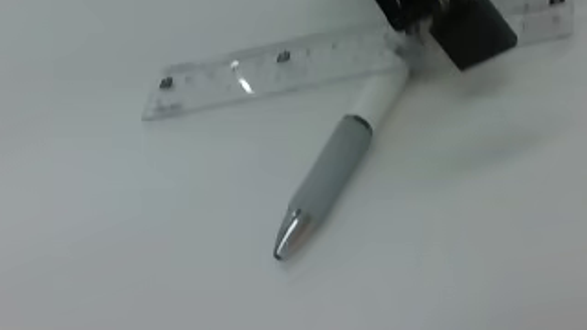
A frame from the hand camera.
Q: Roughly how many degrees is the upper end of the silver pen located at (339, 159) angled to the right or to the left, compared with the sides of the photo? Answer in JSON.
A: {"direction": "right", "degrees": 31}
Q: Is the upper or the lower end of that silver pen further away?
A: upper
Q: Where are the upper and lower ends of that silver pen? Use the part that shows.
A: (398, 61) and (278, 259)
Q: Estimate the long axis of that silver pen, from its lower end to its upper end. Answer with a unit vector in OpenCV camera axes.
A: [0.46, -0.72, 0.52]
